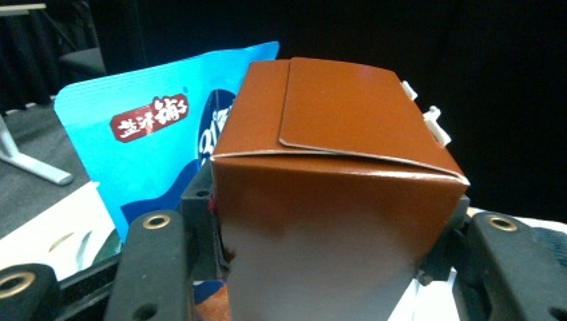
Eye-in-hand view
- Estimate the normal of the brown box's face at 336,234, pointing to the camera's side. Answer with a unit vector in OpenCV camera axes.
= (-0.03, 0.56, -0.83)
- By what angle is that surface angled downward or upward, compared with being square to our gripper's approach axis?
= 17 deg down
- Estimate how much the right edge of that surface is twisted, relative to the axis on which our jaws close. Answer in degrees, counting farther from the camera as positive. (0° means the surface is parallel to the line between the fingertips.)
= -2
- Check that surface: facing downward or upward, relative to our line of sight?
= Down
